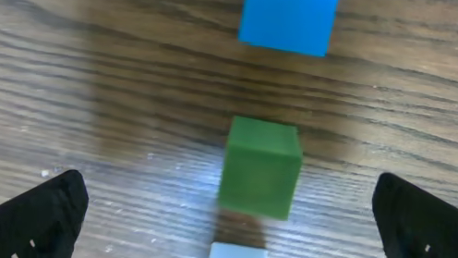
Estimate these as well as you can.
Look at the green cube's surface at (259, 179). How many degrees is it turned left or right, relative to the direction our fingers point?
4° left
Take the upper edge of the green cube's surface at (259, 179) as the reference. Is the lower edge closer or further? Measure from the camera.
further
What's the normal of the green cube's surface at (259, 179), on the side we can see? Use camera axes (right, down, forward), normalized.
x=-0.08, y=0.36, z=-0.93
